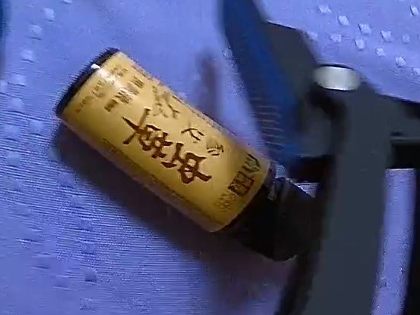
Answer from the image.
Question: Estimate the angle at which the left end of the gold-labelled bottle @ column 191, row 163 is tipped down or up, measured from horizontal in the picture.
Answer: 37° up

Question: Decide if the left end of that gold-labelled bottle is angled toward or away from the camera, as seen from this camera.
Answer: toward the camera

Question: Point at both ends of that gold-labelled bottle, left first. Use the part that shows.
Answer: column 80, row 73 and column 307, row 242

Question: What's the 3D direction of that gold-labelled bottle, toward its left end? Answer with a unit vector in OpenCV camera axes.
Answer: [-0.76, -0.61, -0.21]

